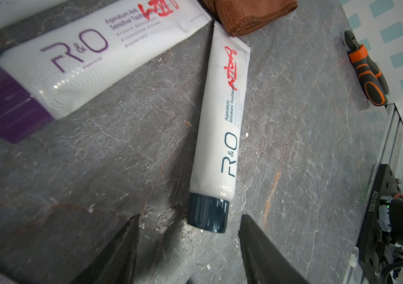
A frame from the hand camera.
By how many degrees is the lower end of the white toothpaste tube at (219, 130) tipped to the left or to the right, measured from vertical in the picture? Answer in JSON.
{"direction": "left", "degrees": 7}
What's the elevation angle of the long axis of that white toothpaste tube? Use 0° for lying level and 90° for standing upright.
3°.
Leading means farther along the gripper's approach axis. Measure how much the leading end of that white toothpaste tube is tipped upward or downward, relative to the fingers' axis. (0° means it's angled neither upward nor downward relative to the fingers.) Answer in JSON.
{"direction": "up", "degrees": 44}
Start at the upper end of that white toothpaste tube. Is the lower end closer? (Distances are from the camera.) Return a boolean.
True
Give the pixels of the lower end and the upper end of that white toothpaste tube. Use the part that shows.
(207, 230) and (232, 22)
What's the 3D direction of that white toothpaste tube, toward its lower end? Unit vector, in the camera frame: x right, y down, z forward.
(-0.16, 0.94, -0.31)
